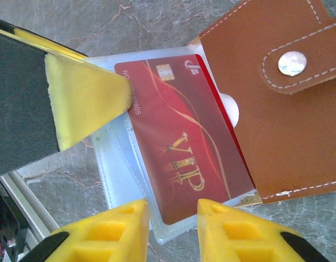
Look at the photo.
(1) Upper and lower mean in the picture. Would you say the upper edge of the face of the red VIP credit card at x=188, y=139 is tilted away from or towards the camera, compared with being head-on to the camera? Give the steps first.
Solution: Normal (right, down, forward): (0.22, -0.35, -0.91)
Result: Away.
